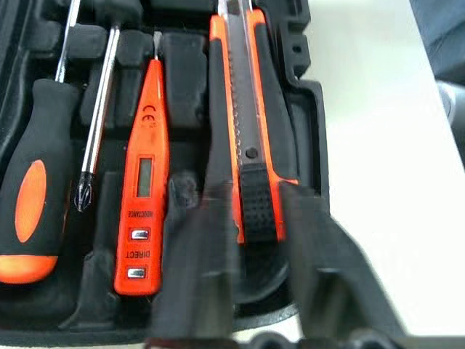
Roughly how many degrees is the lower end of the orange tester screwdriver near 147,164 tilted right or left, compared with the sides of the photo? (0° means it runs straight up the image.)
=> 5 degrees left.
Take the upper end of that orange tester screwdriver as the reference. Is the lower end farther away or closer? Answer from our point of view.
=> Closer.
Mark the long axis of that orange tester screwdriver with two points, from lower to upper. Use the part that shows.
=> 136,295 and 159,32
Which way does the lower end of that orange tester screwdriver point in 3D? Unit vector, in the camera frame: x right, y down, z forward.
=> x=0.03, y=0.93, z=-0.36
